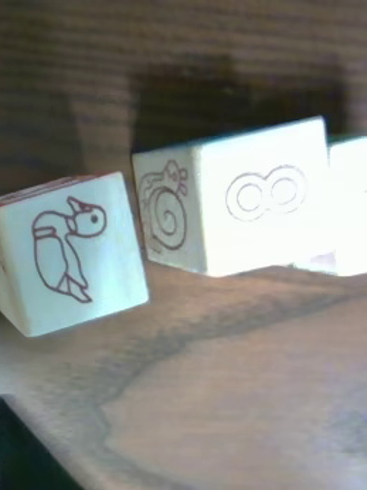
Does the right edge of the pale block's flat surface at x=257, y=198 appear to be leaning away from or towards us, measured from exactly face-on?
Away.

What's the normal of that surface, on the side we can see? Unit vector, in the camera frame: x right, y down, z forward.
(0.55, 0.14, -0.83)

